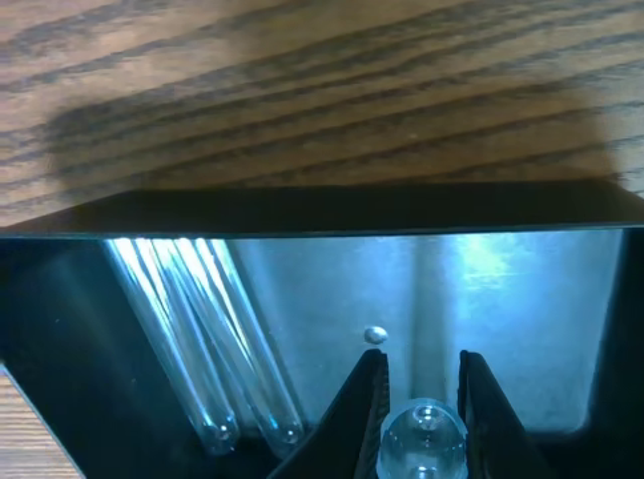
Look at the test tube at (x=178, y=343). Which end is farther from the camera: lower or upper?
lower
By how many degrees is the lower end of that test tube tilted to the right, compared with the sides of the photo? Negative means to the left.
25
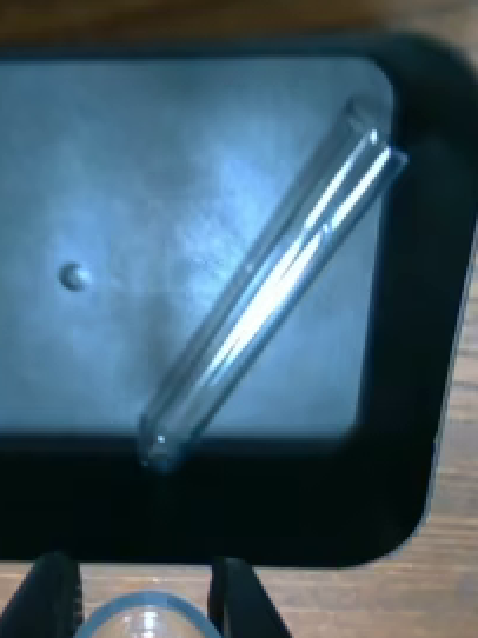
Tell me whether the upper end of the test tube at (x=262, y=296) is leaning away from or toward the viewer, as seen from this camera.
toward
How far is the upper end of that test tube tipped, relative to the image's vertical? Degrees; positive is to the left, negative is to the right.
-36
